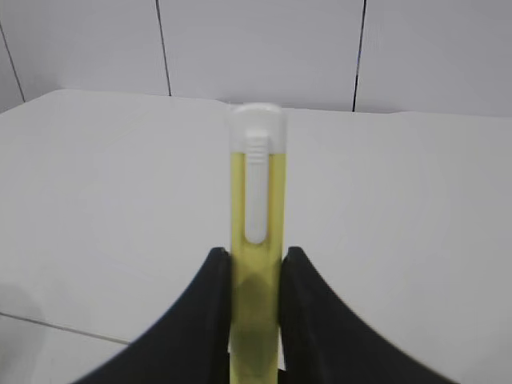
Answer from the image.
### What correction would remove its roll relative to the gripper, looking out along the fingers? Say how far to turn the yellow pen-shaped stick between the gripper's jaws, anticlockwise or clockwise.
turn it 2° anticlockwise

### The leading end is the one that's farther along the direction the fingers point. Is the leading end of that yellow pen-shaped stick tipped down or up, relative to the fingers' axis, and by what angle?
72° up

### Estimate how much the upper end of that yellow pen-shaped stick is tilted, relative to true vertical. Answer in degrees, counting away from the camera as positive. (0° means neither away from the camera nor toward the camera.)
22

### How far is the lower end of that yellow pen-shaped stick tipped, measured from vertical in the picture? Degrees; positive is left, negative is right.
2

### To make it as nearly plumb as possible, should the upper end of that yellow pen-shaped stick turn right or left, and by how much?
turn it 4° left

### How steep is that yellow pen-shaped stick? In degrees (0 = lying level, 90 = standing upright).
68°

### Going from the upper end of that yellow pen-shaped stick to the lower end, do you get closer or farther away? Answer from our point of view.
farther away

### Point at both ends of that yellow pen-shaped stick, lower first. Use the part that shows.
(251, 383) and (260, 104)

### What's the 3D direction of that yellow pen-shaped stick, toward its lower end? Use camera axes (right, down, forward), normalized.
x=-0.03, y=0.99, z=0.15

